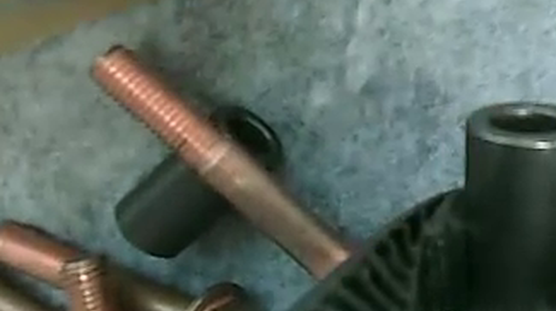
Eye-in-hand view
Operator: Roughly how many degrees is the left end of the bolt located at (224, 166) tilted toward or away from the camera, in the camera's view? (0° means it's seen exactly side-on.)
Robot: away by 12°
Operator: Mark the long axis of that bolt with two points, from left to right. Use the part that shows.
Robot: (99, 56) and (338, 267)
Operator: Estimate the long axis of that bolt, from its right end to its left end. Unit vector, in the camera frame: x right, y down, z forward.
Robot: (-0.72, -0.68, 0.16)
